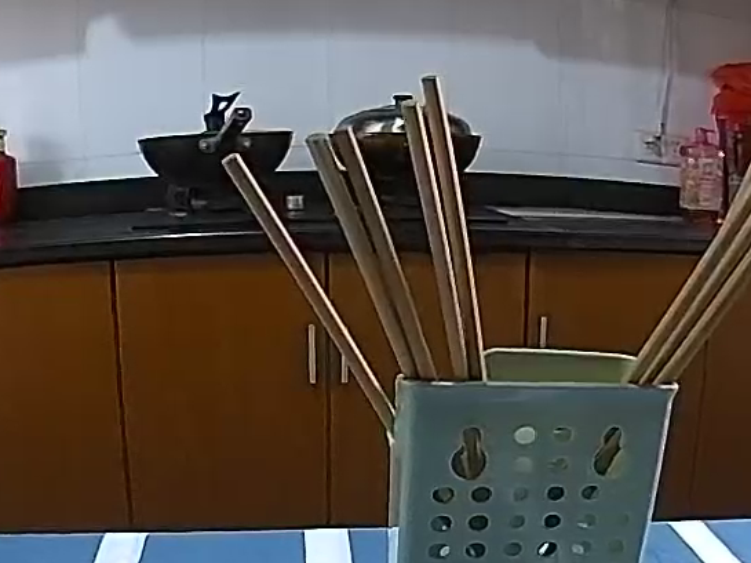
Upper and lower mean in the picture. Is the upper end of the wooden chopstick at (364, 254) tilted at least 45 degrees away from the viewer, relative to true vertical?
no
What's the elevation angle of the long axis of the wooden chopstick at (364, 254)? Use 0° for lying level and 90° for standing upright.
58 degrees
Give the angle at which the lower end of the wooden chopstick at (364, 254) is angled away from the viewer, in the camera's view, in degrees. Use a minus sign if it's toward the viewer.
30
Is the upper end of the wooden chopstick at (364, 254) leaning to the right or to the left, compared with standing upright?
left
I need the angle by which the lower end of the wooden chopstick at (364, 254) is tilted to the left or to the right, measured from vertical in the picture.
right by 21 degrees
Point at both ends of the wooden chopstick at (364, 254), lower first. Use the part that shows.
(410, 377) and (315, 133)
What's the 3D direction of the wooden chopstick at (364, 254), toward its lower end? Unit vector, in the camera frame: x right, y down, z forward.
[0.30, 0.80, 0.52]
